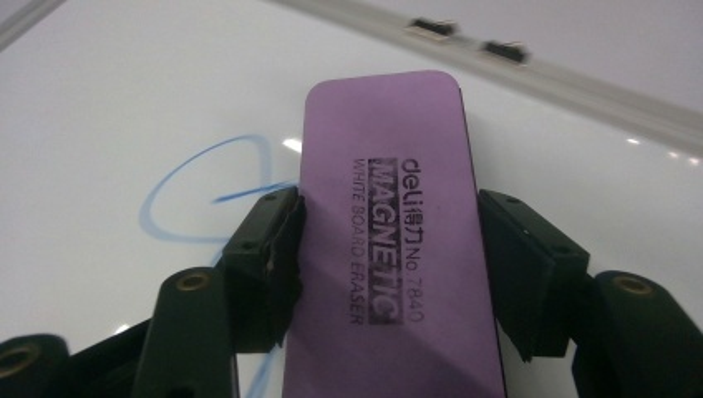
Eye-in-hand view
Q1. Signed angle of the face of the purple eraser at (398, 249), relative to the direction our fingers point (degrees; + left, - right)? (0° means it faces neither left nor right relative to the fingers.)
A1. 10

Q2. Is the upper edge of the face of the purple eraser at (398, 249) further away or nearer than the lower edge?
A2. further away

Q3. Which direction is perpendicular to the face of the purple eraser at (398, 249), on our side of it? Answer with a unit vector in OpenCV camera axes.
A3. (-0.12, -0.36, -0.92)

